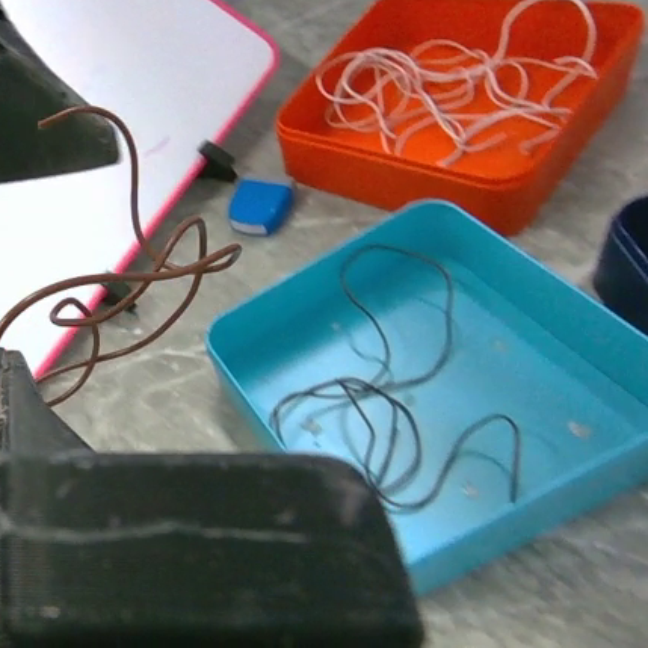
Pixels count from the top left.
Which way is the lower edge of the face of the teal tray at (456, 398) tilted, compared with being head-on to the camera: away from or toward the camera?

Toward

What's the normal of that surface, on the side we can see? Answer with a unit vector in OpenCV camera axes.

x=-0.08, y=-0.53, z=-0.84

